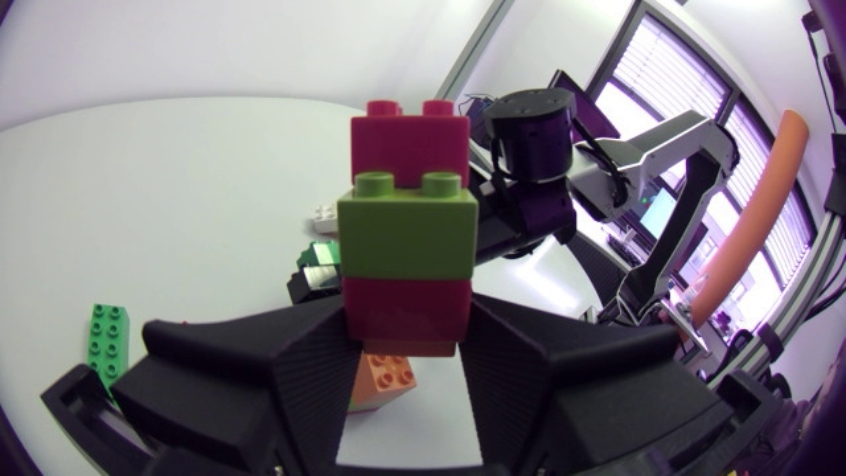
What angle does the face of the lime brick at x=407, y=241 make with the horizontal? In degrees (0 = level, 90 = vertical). 77°
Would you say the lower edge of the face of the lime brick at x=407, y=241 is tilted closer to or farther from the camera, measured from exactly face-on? Farther from the camera
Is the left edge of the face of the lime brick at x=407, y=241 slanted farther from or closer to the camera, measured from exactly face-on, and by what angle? 4° farther from the camera
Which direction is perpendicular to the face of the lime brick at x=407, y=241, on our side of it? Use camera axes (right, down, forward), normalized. [-0.01, 0.32, -0.95]
